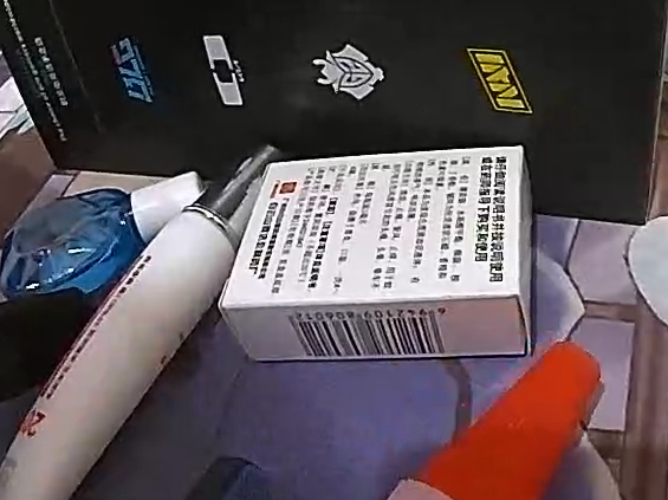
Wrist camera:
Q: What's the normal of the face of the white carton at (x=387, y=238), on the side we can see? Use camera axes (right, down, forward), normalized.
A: x=-0.26, y=-0.68, z=-0.69
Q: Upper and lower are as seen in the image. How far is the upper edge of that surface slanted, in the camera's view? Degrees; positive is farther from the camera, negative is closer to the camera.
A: 45
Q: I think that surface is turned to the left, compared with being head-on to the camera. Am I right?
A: Yes.
